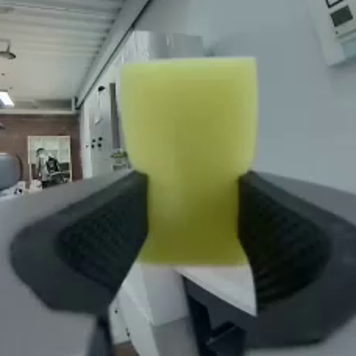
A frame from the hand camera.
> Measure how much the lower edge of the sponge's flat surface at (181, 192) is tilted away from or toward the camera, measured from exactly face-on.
23° away
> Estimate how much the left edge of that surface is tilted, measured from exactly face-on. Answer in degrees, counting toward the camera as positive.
0
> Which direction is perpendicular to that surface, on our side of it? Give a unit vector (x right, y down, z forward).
[-0.02, 0.34, -0.94]
